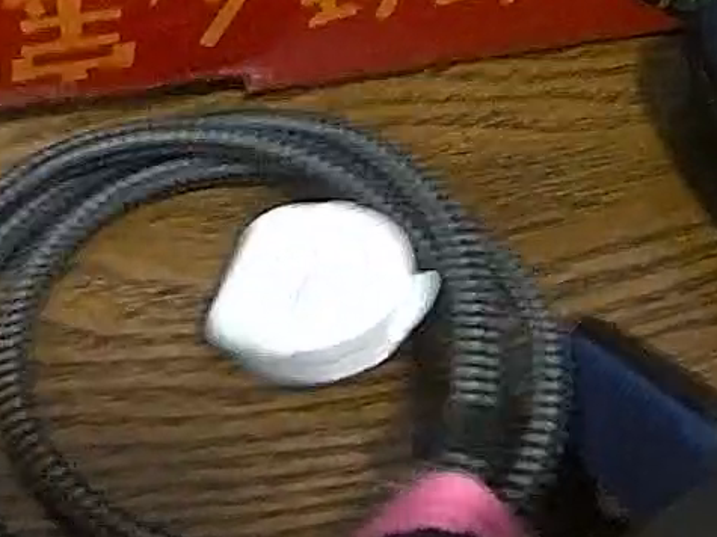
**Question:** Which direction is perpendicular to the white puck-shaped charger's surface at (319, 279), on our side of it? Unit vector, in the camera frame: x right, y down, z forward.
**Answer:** (-0.04, -0.56, -0.83)

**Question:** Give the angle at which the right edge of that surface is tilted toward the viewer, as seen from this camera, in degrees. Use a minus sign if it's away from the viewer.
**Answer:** 5

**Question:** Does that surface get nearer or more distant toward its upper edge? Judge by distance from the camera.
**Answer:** More distant.

